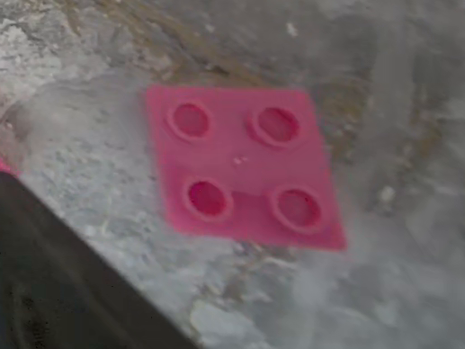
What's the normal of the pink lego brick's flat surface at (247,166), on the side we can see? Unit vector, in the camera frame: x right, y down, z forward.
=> x=0.16, y=-0.02, z=-0.99
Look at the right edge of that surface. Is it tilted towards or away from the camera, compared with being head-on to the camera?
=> away from the camera
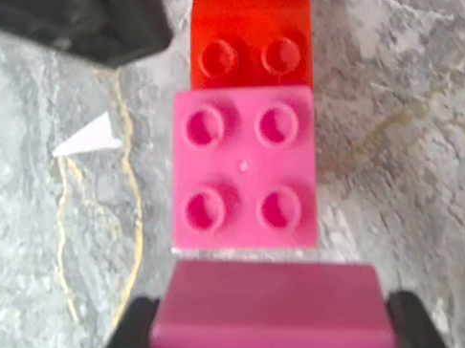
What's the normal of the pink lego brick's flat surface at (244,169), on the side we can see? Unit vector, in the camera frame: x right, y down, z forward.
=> x=-0.16, y=0.20, z=-0.97
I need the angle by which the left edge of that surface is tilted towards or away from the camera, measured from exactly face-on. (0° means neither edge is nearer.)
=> away from the camera by 8°
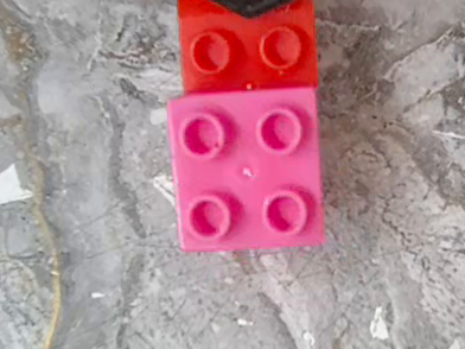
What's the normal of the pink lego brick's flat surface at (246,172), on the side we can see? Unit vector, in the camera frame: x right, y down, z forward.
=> x=-0.13, y=0.11, z=-0.99
